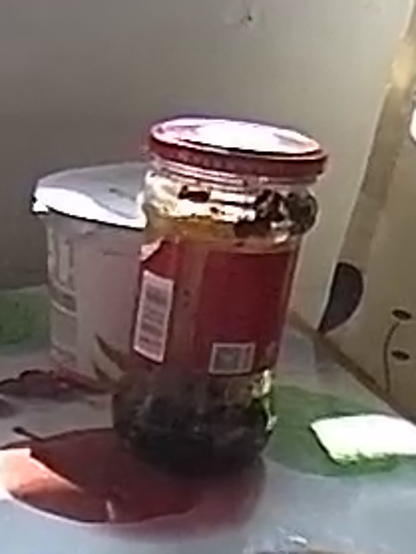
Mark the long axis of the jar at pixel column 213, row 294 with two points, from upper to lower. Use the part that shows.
column 249, row 121 and column 180, row 470
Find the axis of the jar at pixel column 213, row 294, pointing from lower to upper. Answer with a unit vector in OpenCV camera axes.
x=0.16, y=-0.95, z=-0.27
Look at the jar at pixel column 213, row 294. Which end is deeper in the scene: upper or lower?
Lower
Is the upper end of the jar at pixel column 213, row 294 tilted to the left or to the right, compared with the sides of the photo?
Right
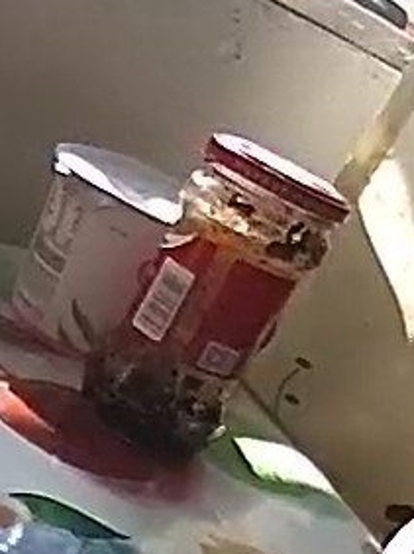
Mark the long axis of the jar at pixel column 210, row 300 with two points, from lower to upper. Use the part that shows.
column 134, row 443 and column 287, row 160
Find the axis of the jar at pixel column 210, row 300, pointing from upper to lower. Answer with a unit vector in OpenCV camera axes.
x=-0.45, y=0.87, z=0.21
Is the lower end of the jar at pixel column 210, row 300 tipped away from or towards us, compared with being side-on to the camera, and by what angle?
Away by 13 degrees
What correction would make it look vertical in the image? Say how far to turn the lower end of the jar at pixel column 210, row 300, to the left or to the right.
Turn it right by 28 degrees
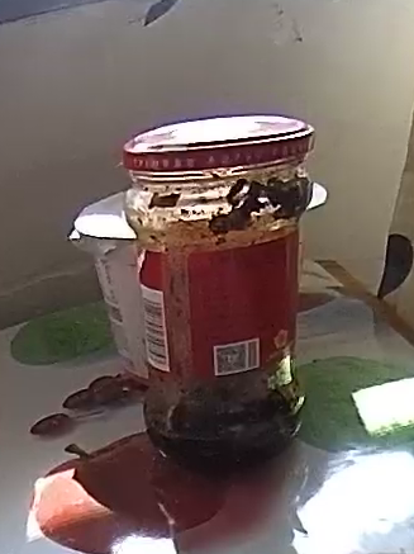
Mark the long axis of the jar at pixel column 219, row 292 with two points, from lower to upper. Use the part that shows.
column 219, row 470 and column 229, row 117
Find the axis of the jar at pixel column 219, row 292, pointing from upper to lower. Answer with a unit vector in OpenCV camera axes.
x=0.02, y=0.94, z=0.33
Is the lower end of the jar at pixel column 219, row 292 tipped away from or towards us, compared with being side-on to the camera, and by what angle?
Away by 21 degrees
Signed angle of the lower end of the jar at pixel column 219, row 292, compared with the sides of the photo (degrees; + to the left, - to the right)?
2
